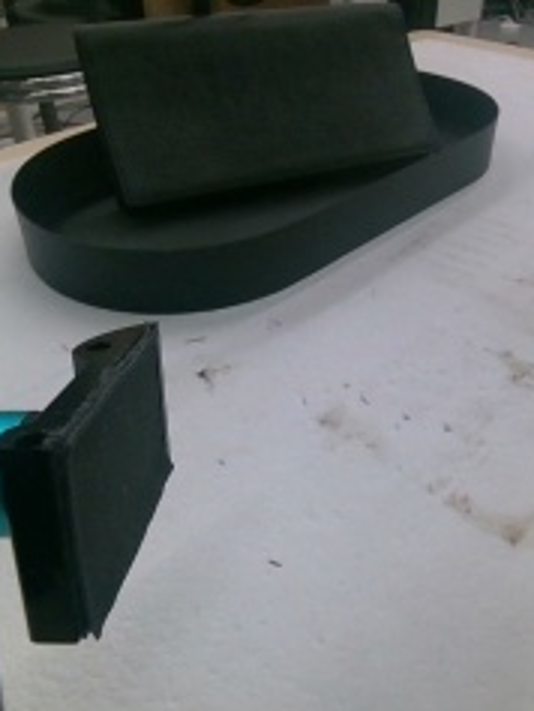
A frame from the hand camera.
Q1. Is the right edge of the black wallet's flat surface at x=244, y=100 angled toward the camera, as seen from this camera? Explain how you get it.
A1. Normal (right, down, forward): (0.26, -0.06, -0.96)
Result: No.

